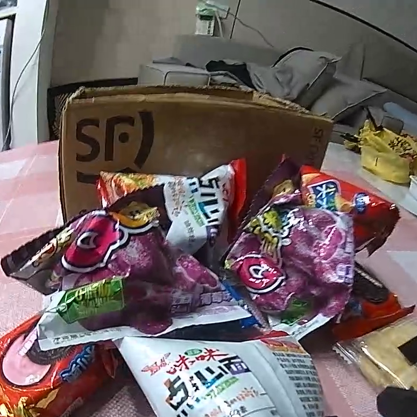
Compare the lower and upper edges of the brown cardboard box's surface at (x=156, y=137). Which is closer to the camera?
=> Upper.
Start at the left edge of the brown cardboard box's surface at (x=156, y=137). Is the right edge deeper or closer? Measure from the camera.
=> Deeper.
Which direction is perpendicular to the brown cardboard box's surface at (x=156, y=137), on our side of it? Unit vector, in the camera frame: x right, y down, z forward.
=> [0.28, 0.50, -0.82]
